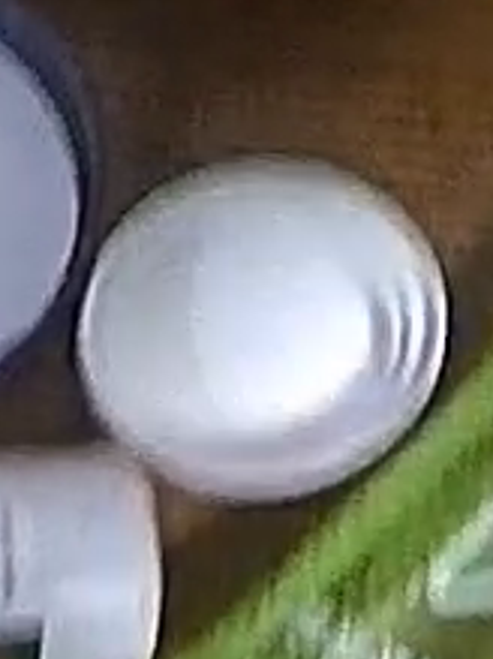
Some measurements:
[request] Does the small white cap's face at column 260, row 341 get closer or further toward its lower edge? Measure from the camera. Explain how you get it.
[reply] Normal (right, down, forward): [0.19, -0.28, -0.94]
Result: Closer.
